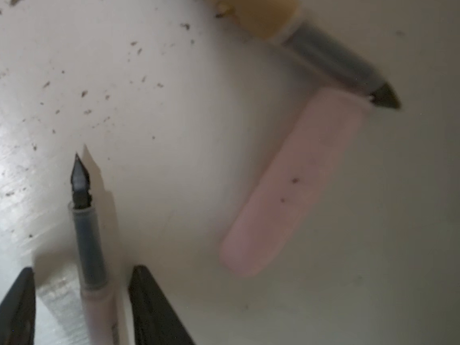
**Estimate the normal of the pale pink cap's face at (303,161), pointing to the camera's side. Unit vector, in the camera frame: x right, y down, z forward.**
[0.43, 0.33, -0.84]

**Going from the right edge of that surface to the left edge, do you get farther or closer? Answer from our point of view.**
Closer

